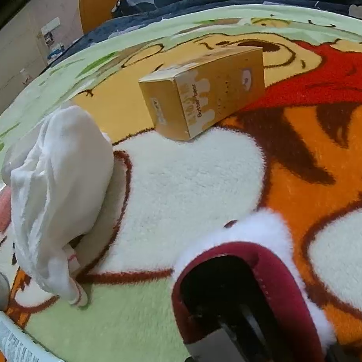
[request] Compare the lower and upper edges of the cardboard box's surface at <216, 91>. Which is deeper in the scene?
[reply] The lower edge
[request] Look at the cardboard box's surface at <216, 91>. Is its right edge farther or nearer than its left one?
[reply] Farther
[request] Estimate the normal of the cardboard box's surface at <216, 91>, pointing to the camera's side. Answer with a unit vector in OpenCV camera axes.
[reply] (0.60, 0.32, -0.73)
